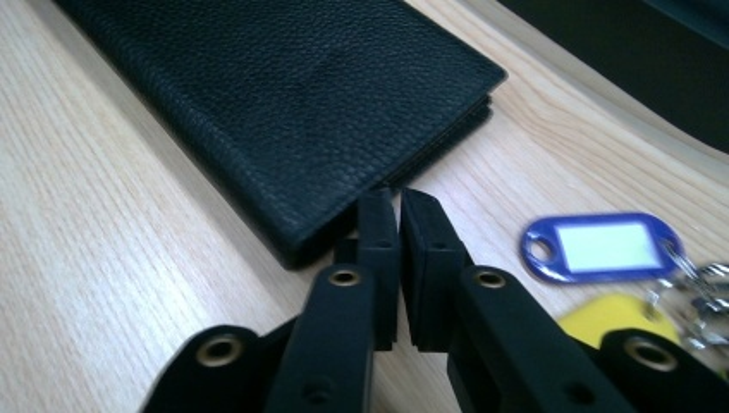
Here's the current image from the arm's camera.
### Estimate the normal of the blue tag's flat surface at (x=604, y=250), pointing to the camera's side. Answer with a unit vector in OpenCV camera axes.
x=-0.05, y=-0.45, z=-0.89

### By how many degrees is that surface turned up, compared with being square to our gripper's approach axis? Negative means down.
44

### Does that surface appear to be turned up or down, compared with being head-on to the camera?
Up.

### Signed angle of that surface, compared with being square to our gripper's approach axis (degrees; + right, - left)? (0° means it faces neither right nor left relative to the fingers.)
-5

